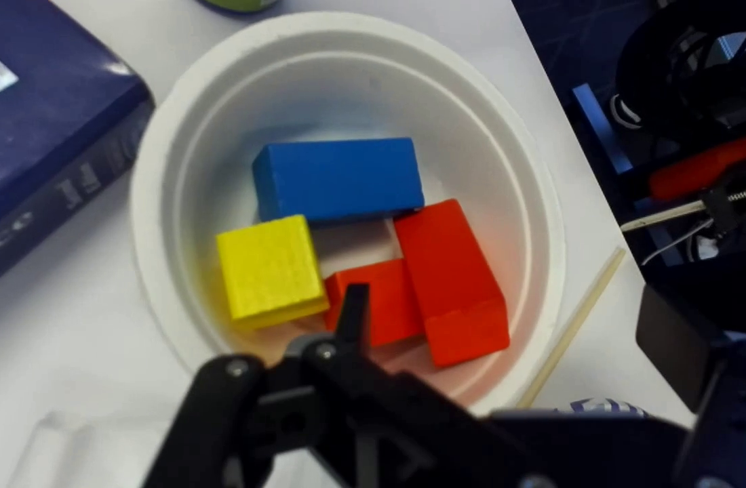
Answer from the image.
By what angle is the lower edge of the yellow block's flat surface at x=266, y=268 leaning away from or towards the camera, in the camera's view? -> 11° towards the camera
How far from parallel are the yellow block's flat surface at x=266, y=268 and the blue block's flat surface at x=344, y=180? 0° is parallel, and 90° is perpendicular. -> 14°
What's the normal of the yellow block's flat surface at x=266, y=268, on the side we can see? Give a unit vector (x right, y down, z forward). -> x=0.12, y=-0.23, z=-0.97
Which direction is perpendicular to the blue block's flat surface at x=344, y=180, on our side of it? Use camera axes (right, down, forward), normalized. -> x=0.36, y=-0.21, z=-0.91
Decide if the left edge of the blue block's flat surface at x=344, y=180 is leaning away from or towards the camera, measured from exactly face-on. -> towards the camera
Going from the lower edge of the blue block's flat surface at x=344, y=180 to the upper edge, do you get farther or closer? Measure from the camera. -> farther
